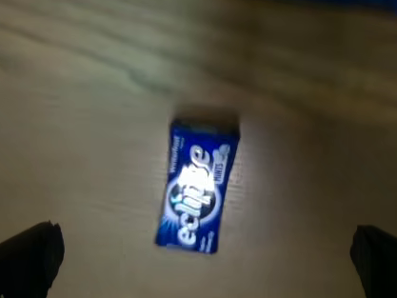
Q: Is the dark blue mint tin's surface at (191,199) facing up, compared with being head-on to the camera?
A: no
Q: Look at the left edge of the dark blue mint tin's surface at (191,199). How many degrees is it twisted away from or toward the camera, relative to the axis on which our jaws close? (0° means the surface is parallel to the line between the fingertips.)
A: 2 degrees away from the camera
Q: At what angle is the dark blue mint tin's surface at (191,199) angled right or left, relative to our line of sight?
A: 6 degrees left
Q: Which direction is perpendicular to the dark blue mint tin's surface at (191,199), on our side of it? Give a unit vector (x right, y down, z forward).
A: [-0.08, 0.27, -0.96]
